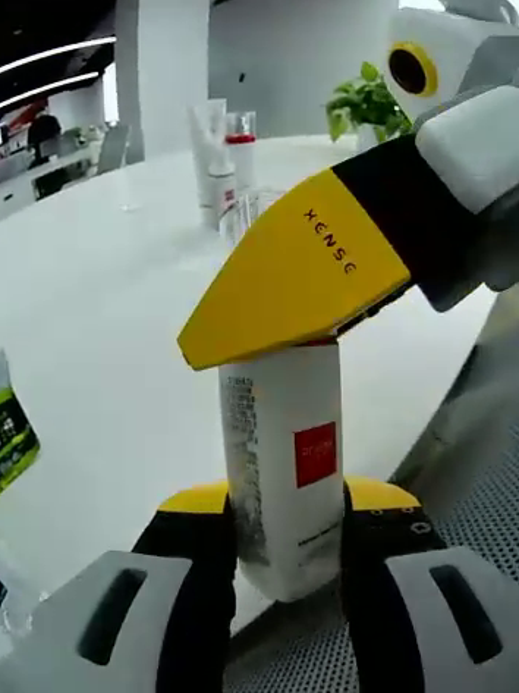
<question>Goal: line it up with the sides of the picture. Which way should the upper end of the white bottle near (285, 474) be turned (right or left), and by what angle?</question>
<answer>turn it 5° right</answer>
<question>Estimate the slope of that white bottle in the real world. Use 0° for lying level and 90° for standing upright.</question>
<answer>49°</answer>
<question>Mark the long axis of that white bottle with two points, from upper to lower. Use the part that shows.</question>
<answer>(275, 344) and (297, 600)</answer>
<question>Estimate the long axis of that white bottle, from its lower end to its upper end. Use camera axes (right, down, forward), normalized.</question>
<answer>[-0.07, -1.00, -0.07]</answer>
